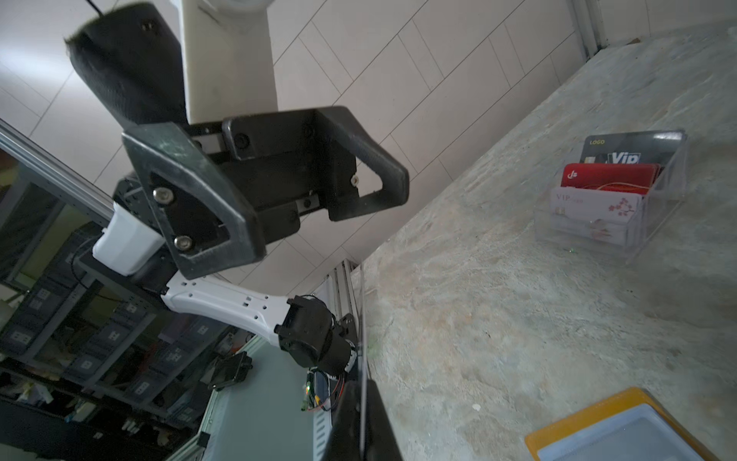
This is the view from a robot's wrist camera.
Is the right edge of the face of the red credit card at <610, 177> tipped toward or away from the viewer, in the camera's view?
Toward
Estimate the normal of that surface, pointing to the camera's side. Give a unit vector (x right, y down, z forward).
[-0.94, 0.06, -0.35]
